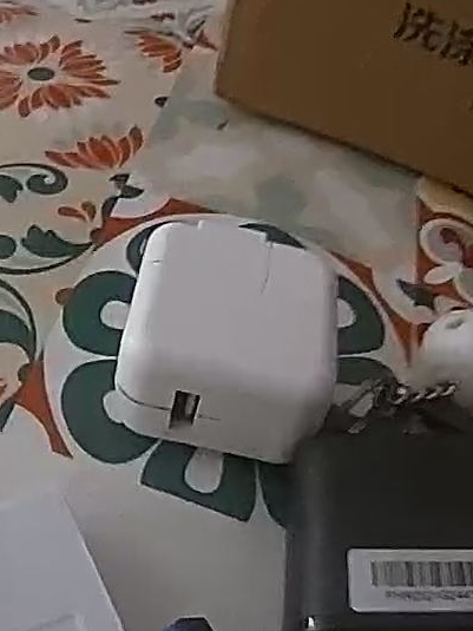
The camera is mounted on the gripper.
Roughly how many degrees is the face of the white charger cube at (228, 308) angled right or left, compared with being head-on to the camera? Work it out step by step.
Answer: Normal (right, down, forward): [0.17, -0.65, -0.74]
Result: 12° right
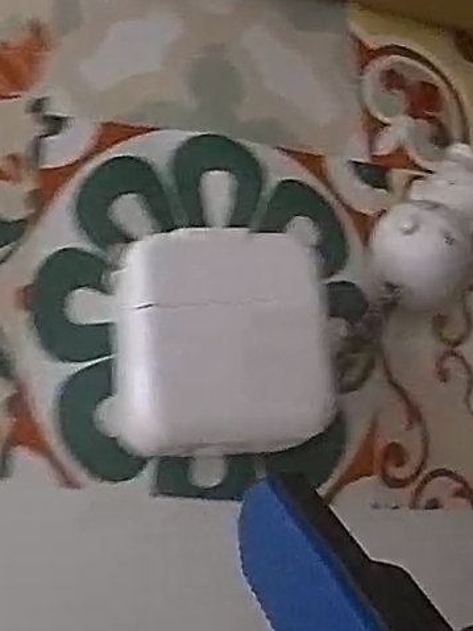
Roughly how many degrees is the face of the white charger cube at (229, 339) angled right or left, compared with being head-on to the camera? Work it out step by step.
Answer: Normal (right, down, forward): [0.26, -0.27, -0.93]
Result: 15° right
